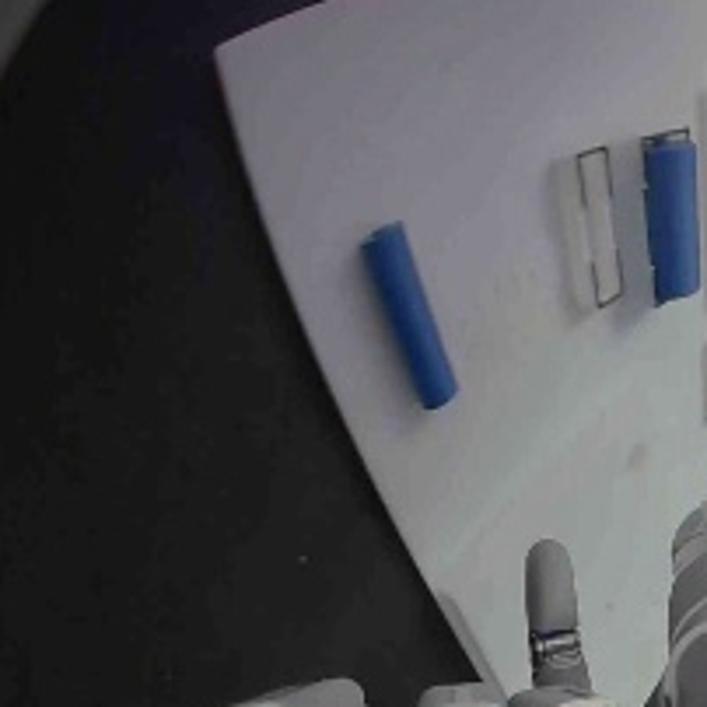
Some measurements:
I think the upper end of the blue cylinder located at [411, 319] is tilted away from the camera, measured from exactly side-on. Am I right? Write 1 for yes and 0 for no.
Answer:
0
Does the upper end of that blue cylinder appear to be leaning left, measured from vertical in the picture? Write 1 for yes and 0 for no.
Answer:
1
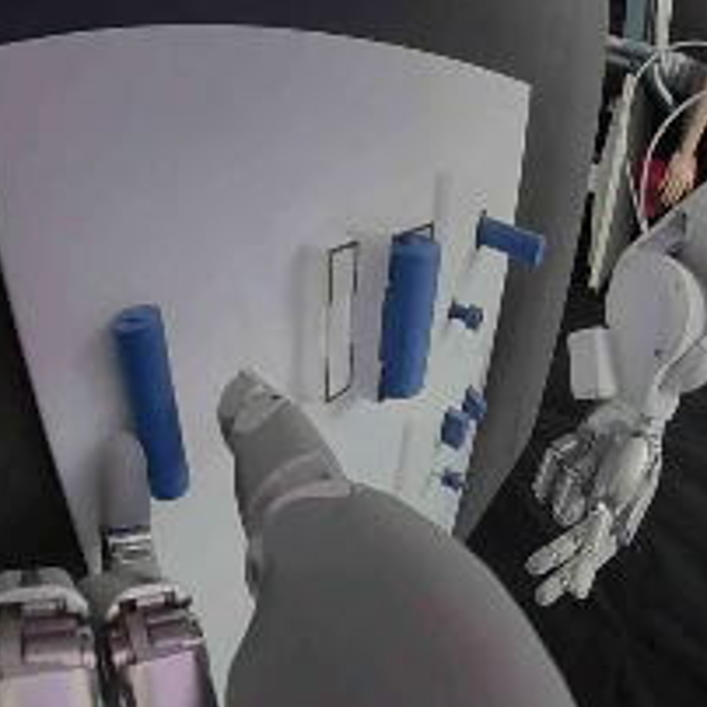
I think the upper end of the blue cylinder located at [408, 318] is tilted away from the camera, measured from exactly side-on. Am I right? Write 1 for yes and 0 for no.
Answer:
0
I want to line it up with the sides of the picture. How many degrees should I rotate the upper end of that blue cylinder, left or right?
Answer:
turn it 6 deg left
